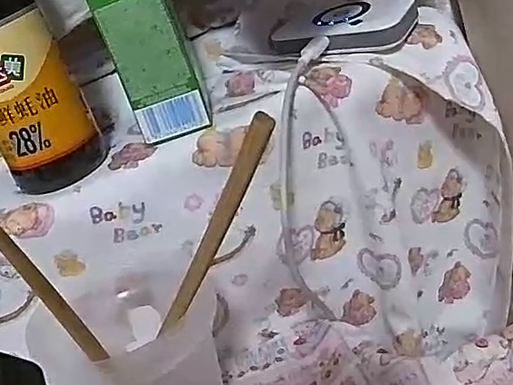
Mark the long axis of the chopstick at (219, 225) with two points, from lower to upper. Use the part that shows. (163, 333) and (266, 113)
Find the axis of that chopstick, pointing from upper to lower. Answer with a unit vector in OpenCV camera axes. [-0.32, 0.64, 0.69]
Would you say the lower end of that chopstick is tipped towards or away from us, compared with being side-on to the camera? away
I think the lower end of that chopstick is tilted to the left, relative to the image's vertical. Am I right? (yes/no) yes
